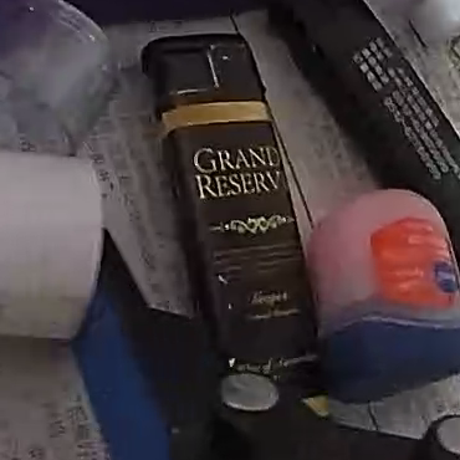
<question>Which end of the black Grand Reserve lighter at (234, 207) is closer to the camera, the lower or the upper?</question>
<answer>lower</answer>
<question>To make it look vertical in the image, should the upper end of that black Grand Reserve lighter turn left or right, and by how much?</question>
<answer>turn it 13 degrees right</answer>
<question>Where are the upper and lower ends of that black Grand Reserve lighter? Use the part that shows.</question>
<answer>(189, 31) and (268, 385)</answer>
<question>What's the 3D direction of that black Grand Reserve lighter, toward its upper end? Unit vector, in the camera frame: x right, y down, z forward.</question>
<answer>(-0.22, -0.95, 0.23)</answer>
